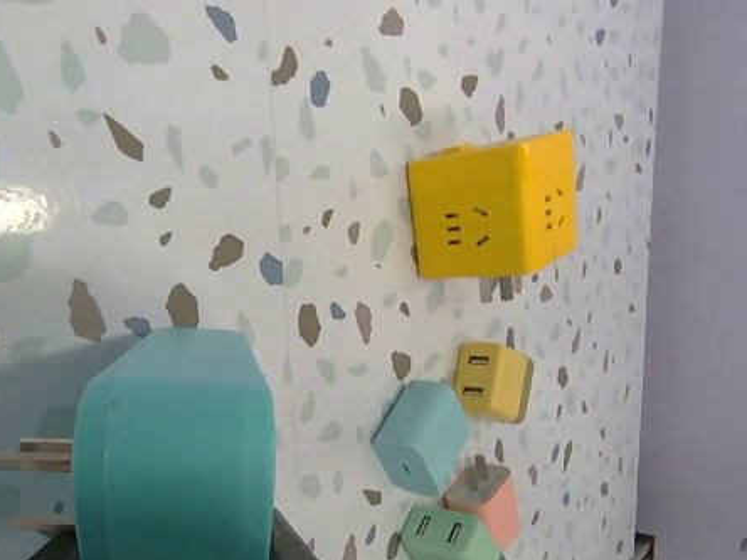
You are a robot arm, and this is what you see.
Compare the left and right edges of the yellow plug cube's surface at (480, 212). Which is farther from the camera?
The left edge

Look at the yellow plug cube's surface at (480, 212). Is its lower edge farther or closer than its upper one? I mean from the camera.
Farther

